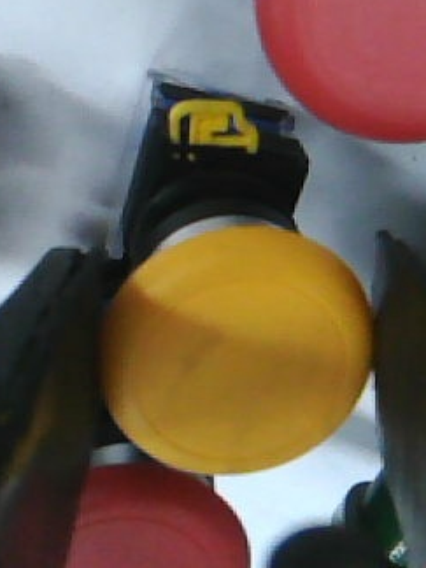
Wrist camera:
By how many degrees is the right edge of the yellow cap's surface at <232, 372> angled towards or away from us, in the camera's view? away from us by 7°
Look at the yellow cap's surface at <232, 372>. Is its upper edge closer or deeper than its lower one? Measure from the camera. closer
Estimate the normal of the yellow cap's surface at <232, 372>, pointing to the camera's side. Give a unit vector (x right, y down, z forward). (0.09, 0.39, -0.92)
